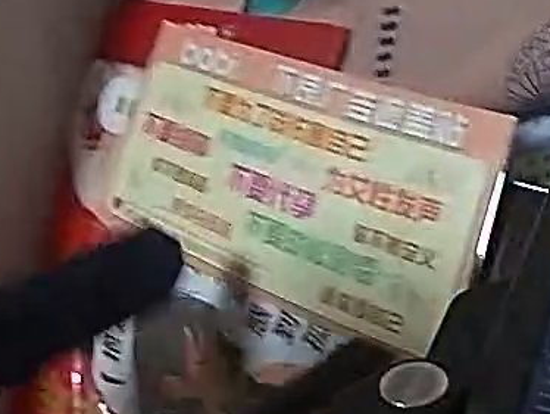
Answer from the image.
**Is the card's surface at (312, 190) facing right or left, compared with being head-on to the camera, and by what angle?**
38° left

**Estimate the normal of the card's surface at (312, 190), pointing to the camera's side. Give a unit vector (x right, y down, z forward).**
[-0.63, -0.17, -0.76]

